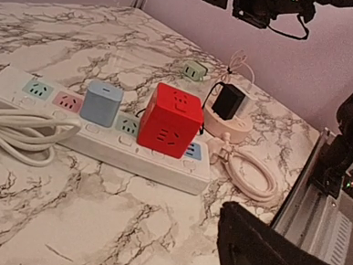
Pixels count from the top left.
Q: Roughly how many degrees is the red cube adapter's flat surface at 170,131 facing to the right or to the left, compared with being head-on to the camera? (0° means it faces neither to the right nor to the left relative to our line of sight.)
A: 3 deg left
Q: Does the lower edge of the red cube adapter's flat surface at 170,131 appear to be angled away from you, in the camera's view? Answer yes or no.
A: yes
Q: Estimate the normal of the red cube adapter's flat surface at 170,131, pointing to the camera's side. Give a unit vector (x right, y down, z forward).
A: x=-0.02, y=0.56, z=-0.83
